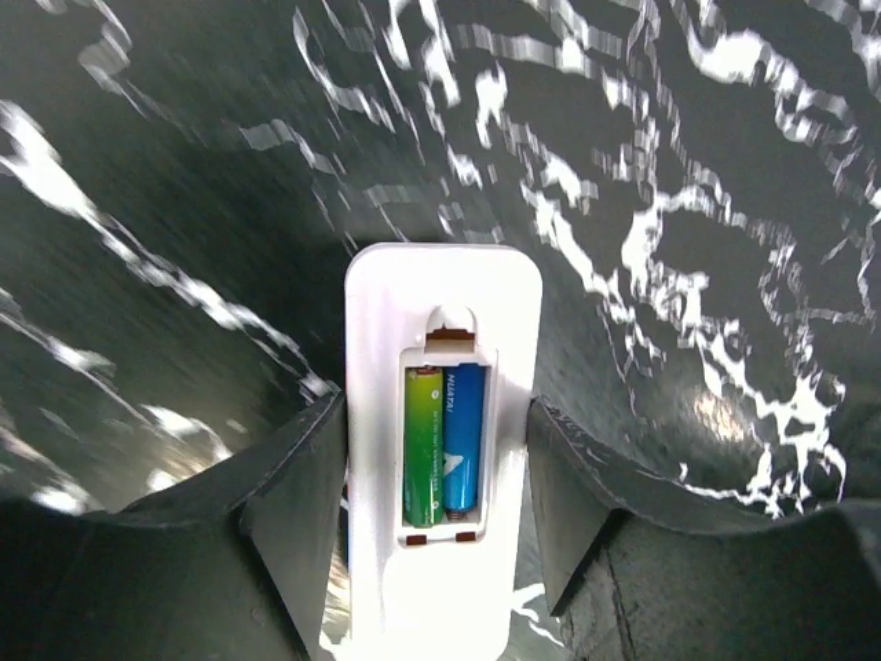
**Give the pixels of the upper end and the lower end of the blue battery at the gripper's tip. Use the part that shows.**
465,363 and 461,516

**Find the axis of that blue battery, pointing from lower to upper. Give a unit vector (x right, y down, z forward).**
[0.01, -0.98, -0.20]

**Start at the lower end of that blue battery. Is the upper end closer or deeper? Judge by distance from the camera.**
Closer.

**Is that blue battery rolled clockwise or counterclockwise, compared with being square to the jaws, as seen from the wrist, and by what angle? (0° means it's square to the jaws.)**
0 degrees.

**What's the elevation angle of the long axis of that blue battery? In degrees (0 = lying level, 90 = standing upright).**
4 degrees.

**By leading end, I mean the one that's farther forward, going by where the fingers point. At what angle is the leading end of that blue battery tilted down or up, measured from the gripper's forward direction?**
52 degrees up.

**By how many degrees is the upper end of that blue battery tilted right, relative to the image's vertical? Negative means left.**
1

